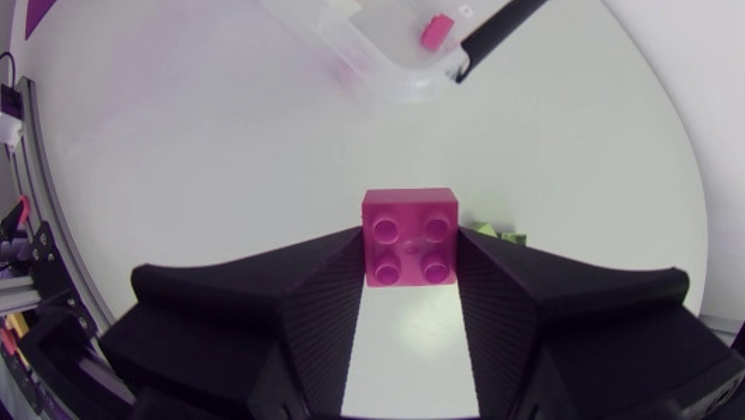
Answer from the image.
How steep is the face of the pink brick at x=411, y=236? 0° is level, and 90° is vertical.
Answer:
22 degrees
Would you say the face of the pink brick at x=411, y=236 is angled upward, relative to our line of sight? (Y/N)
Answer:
N
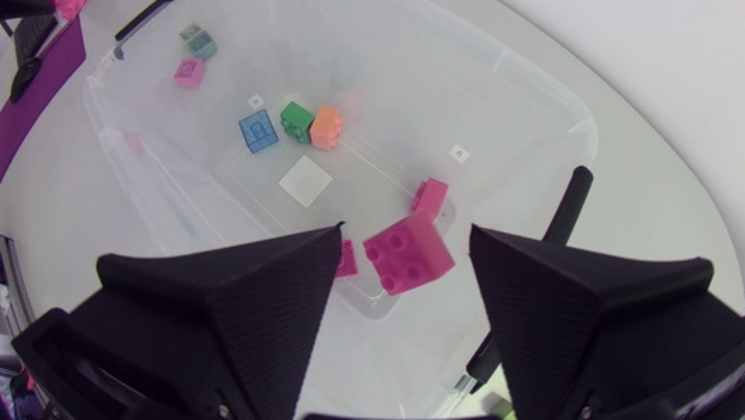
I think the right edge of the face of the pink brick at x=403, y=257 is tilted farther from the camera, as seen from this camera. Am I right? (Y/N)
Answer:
N
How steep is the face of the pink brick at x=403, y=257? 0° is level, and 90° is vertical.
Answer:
28 degrees
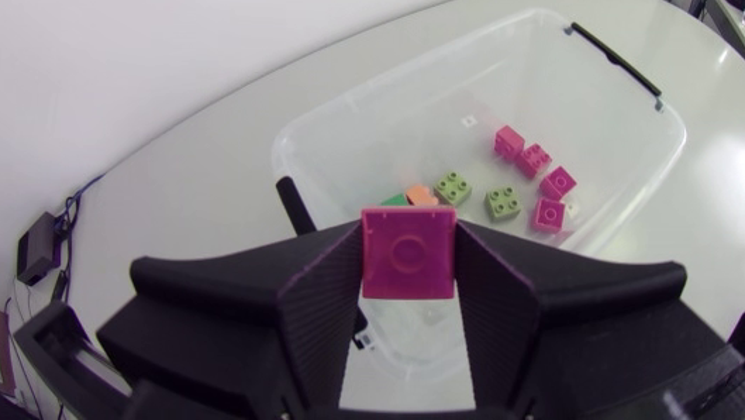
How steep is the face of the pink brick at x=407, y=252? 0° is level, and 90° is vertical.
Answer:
32 degrees
